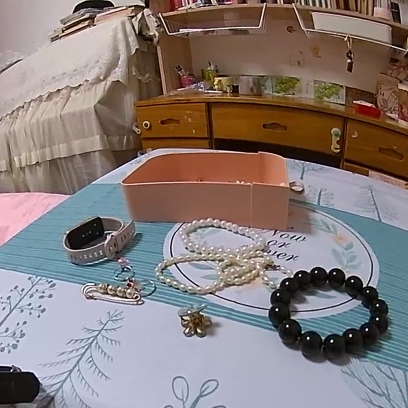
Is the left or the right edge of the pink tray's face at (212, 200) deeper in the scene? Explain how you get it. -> Normal (right, down, forward): (-0.22, 0.40, -0.89)
Result: The left edge
